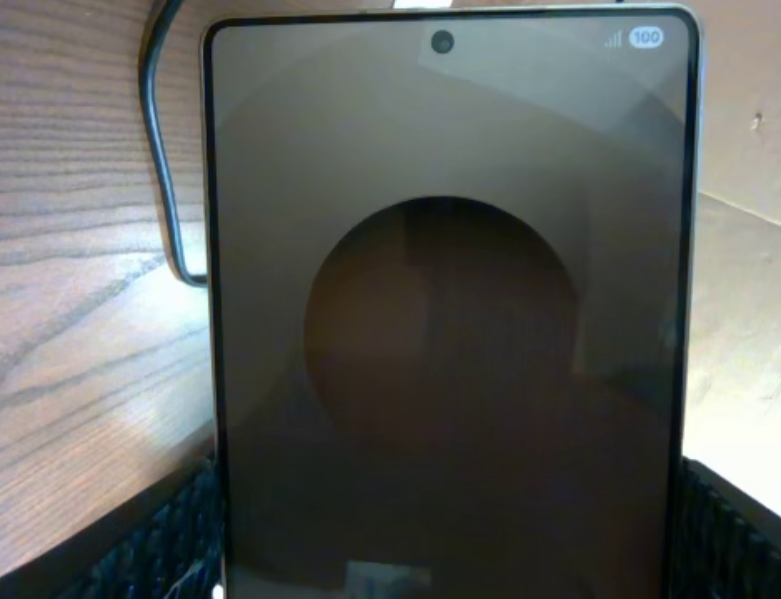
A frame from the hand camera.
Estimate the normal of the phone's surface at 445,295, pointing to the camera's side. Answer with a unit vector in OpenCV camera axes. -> x=-0.15, y=0.13, z=-0.98
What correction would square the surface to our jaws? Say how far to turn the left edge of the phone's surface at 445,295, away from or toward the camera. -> Turn it toward the camera by 2°
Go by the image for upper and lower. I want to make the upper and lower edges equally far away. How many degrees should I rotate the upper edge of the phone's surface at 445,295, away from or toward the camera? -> Turn it away from the camera by 7°
